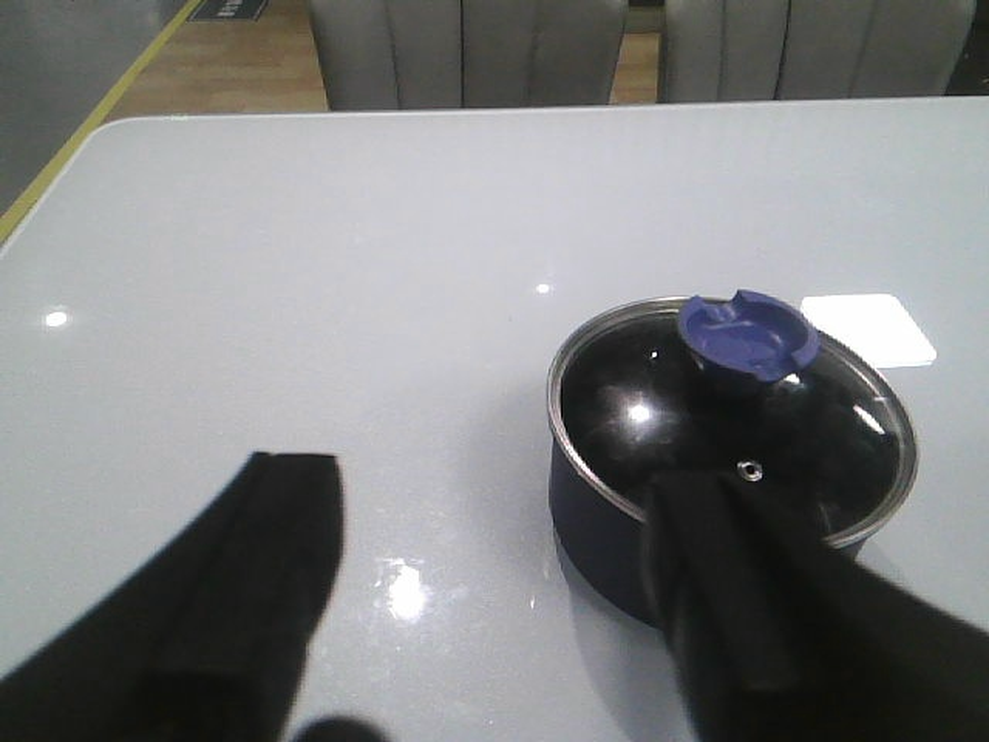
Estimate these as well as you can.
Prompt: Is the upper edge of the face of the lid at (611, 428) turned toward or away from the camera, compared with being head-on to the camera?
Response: away

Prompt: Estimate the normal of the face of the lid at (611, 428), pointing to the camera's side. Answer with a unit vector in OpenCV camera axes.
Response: x=0.00, y=-0.73, z=-0.68

